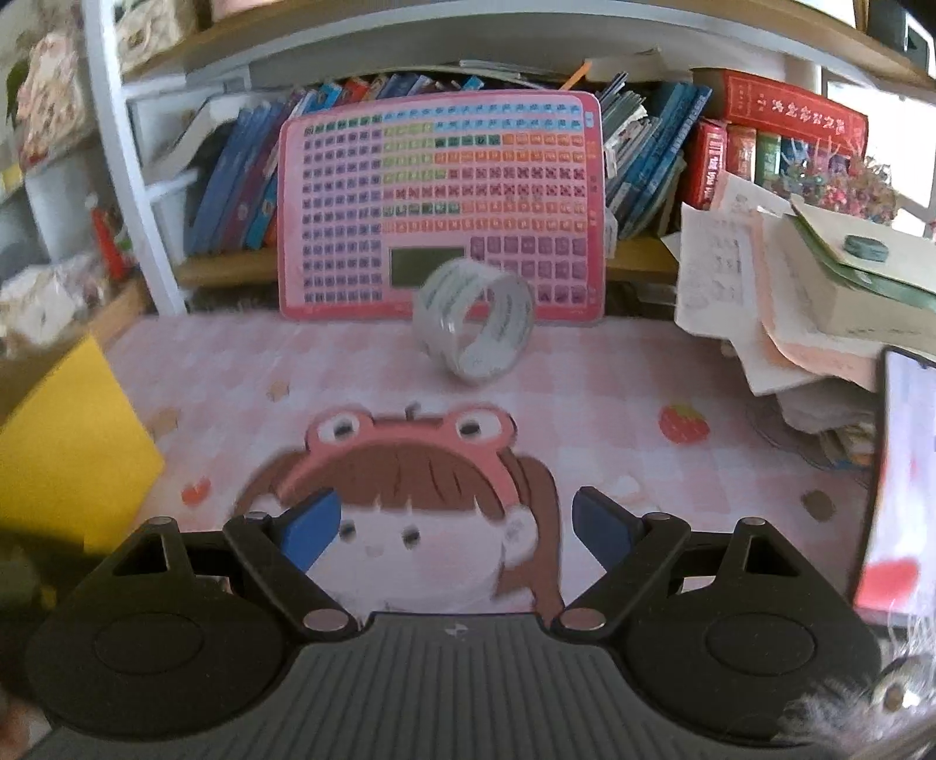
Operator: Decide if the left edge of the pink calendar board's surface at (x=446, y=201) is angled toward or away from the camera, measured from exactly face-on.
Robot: away
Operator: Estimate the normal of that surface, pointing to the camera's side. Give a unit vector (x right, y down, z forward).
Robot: (-0.16, 0.24, -0.96)
